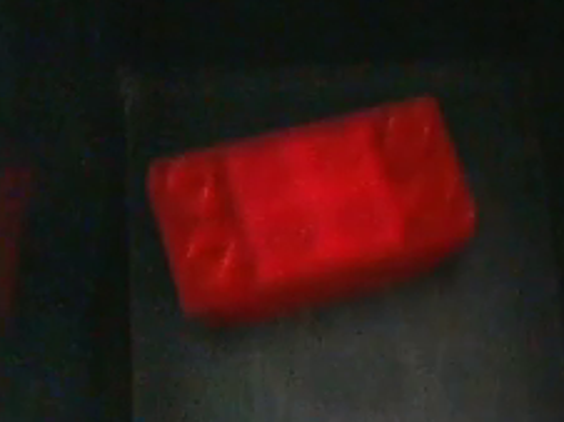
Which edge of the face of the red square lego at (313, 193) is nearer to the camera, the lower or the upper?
lower
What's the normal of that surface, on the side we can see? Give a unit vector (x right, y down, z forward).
x=-0.07, y=-0.42, z=-0.91
